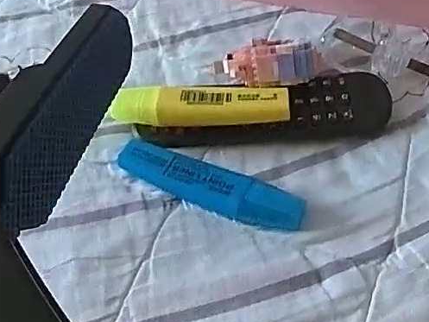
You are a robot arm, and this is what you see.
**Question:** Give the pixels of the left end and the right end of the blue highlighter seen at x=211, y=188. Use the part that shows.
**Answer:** x=119, y=149 and x=306, y=220

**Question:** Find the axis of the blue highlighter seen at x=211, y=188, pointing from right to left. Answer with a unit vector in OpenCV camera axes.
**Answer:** (-0.87, -0.31, 0.39)

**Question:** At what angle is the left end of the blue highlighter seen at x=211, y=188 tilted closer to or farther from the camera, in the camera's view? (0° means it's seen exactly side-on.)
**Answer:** farther by 23°

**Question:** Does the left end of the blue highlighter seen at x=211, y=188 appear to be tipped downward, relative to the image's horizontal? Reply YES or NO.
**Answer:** NO

